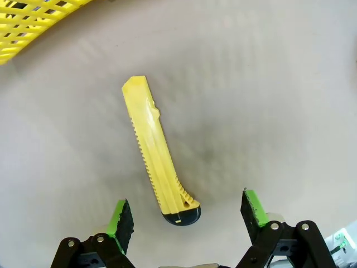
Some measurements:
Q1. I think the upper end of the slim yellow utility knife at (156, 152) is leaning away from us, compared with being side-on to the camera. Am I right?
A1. No.

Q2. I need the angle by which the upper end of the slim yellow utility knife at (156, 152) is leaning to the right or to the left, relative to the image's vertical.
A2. Left by 18 degrees.

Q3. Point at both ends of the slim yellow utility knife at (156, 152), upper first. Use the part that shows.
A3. (132, 76) and (182, 227)

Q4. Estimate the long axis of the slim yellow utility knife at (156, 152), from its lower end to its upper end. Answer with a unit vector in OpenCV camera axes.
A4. [-0.28, -0.94, -0.20]

